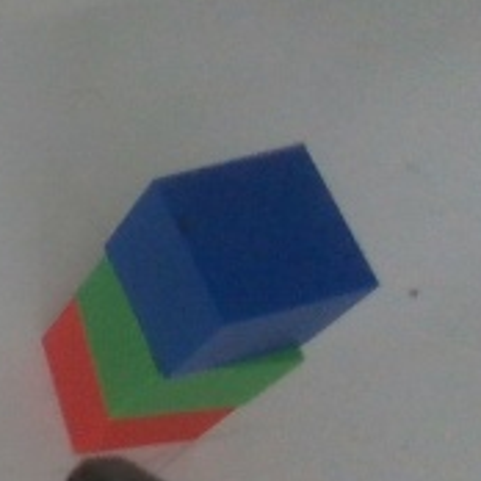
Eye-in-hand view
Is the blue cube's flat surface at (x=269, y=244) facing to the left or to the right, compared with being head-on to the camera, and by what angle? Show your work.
Normal (right, down, forward): x=0.32, y=-0.43, z=-0.85
Result: 22° to the right.
